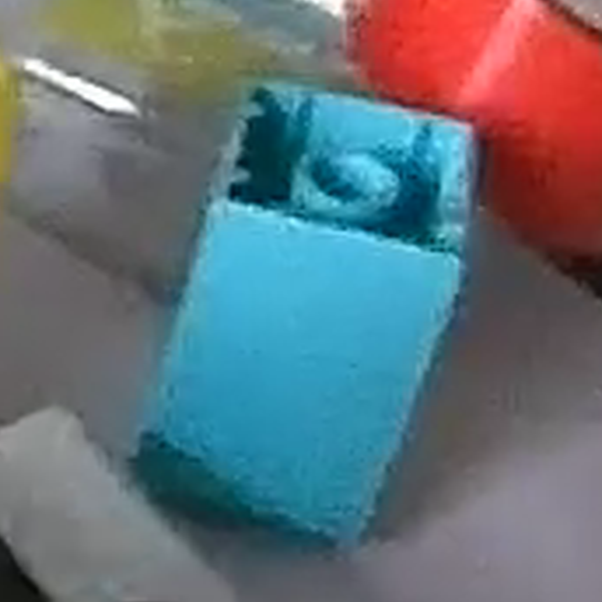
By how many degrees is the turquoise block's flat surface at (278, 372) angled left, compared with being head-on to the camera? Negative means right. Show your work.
Normal (right, down, forward): x=-0.14, y=0.53, z=-0.84
Result: 11
